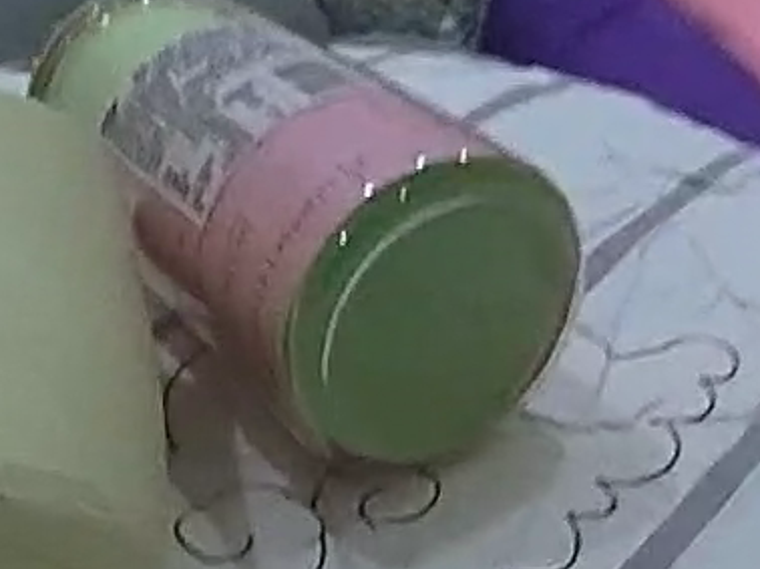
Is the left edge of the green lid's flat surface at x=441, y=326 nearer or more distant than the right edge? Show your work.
Normal (right, down, forward): x=0.53, y=0.43, z=-0.74
Result: nearer
